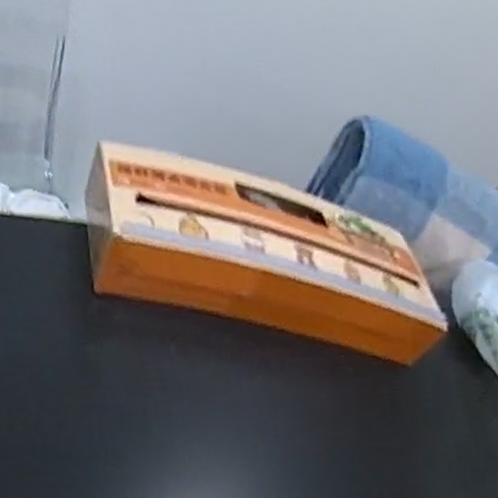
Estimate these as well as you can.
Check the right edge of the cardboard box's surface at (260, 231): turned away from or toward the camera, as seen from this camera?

away

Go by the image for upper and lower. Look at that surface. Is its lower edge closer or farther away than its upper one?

closer

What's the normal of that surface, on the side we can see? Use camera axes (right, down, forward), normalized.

(0.44, -0.71, -0.56)

